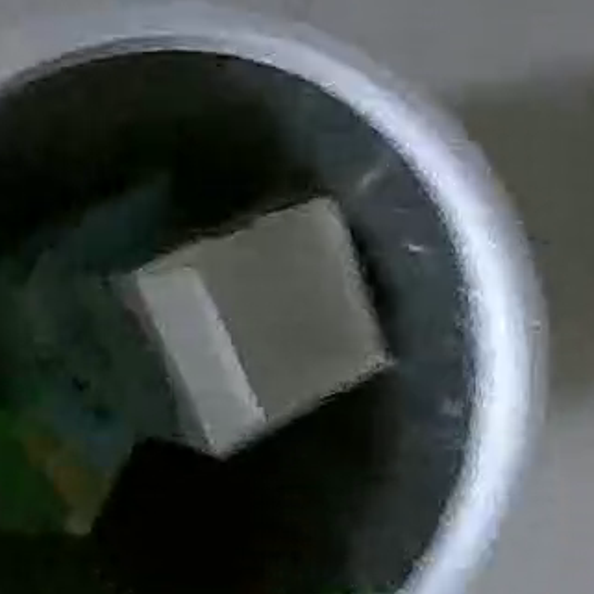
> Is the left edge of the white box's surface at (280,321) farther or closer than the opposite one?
Closer.
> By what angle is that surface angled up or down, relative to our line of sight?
Up by 2°.
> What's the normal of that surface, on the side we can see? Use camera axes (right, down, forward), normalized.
(0.58, -0.05, -0.81)
